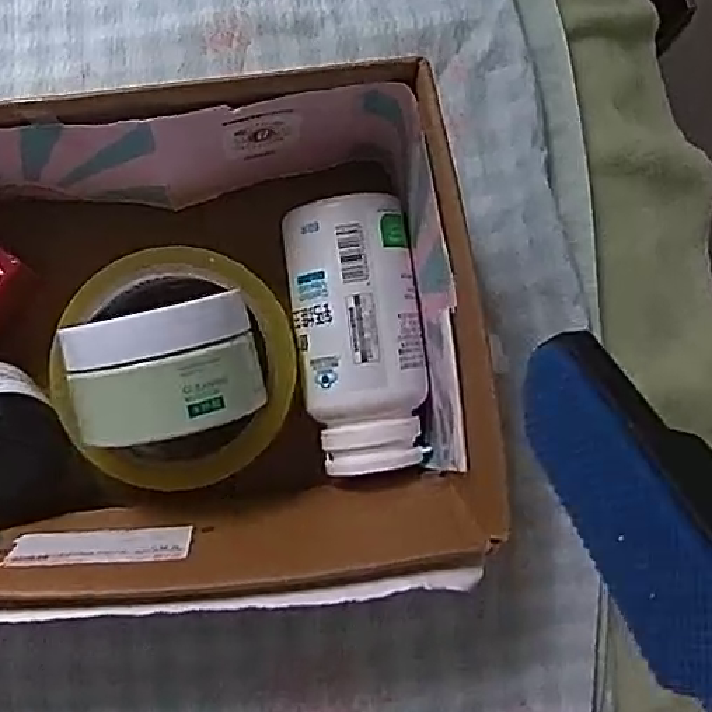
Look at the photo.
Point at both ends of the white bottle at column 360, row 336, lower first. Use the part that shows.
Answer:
column 374, row 477 and column 342, row 195
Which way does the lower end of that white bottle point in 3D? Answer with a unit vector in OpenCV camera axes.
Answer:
(0.12, 0.99, 0.03)
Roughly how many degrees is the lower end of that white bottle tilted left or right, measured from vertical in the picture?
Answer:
right by 6°
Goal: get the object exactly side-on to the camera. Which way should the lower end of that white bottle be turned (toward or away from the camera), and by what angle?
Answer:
turn it toward the camera by 1°
